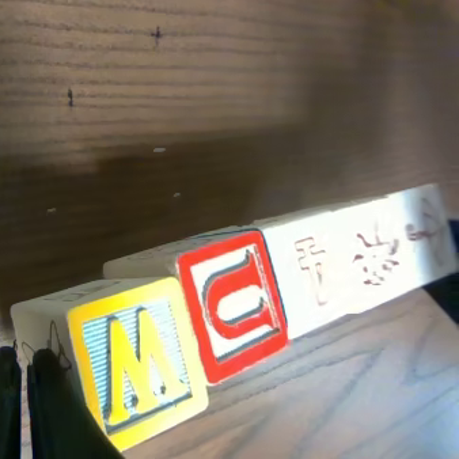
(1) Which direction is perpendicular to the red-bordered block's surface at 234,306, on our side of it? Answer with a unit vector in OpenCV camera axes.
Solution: [0.74, -0.08, -0.67]
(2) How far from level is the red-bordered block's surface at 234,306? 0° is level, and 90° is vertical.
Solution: 16 degrees.
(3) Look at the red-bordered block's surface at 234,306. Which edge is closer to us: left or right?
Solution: The left edge.
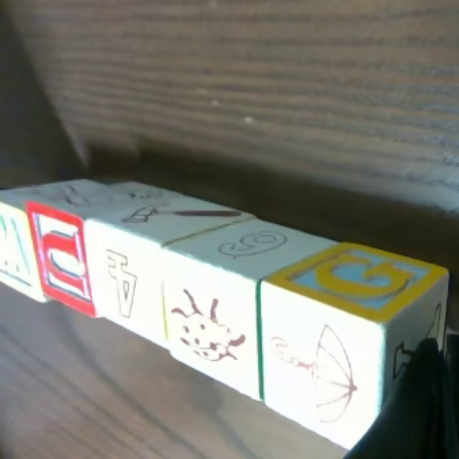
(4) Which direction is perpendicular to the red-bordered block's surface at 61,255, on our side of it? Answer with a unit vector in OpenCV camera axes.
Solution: [-0.77, 0.24, -0.59]
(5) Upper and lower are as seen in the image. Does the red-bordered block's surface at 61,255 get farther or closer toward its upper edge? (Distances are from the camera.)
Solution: Closer.
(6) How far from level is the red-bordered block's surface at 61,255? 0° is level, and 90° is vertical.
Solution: 1 degree.
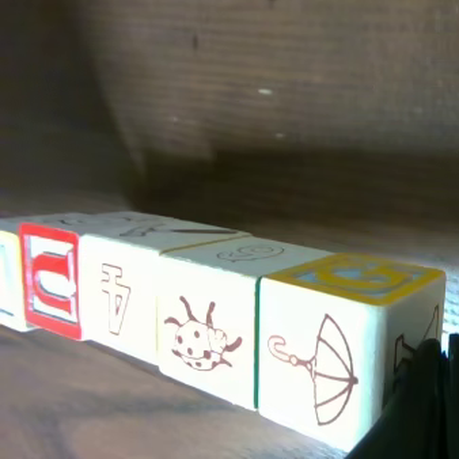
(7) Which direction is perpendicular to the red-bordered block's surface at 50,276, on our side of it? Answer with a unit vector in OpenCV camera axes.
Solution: [-0.75, 0.04, -0.66]
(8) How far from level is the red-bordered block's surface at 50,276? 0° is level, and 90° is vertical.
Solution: 10 degrees.
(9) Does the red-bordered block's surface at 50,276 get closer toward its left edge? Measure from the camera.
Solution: No.
